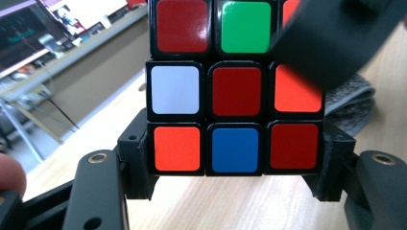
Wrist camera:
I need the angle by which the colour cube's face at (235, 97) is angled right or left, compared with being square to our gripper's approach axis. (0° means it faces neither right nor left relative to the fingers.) 3° left
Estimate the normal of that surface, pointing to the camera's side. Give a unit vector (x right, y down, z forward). [-0.04, 0.18, -0.98]
